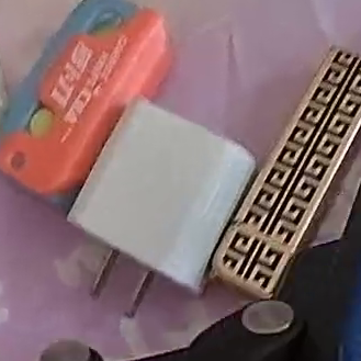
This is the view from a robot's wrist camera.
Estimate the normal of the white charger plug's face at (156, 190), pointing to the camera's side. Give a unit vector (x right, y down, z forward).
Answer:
x=-0.22, y=-0.28, z=-0.93
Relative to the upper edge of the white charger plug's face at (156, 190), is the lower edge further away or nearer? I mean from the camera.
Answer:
Nearer
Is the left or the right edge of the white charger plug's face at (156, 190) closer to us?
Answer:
Right
